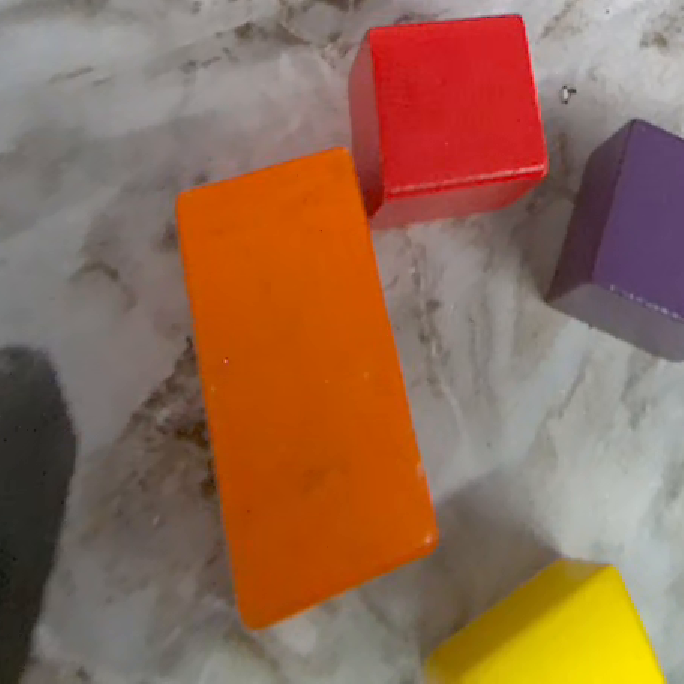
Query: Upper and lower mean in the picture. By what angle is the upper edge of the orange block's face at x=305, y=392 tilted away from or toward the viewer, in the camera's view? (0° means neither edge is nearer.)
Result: 5 degrees away from the viewer
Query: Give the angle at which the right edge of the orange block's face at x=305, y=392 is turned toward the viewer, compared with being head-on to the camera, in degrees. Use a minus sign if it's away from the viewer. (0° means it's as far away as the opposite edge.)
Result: -3
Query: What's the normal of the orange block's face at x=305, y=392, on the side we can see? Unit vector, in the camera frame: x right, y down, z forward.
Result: (0.08, -0.12, -0.99)
